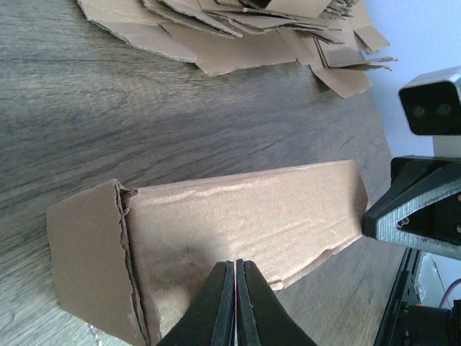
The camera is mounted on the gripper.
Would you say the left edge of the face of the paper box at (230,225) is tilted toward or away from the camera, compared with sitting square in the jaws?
toward the camera

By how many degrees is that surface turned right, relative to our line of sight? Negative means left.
43

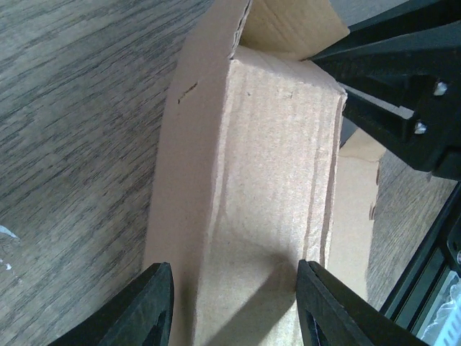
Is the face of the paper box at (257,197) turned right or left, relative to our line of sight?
right

